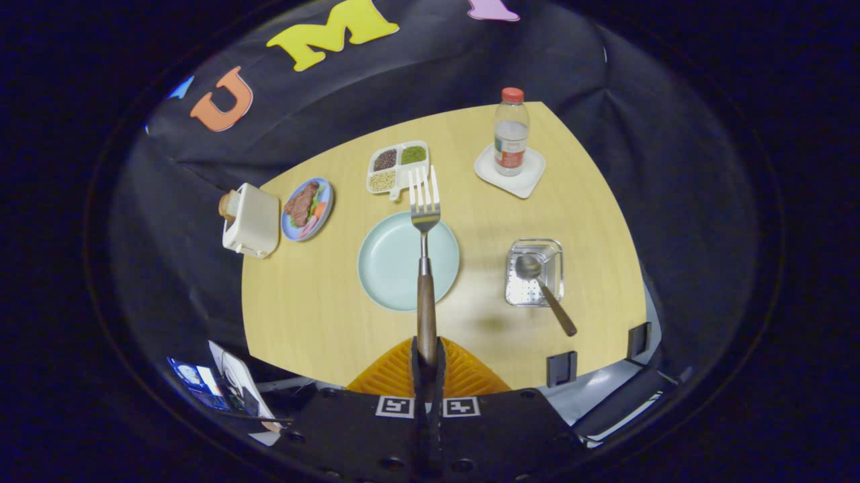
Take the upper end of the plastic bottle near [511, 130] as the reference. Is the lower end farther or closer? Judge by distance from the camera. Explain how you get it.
Ends: lower [506, 175]; upper [512, 87]
Axis, upper to lower (right, down, forward): (0.19, 0.42, 0.89)
Result: Farther
